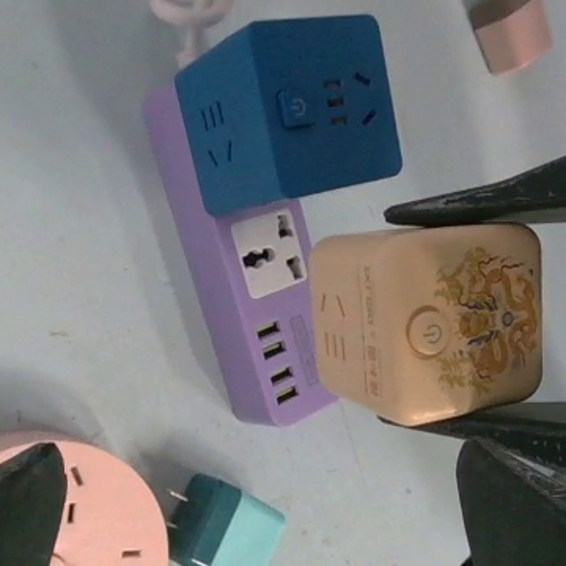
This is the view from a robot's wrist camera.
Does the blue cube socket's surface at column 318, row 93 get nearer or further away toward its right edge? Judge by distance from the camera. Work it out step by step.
Normal (right, down, forward): x=0.54, y=-0.03, z=-0.84
Result: further away
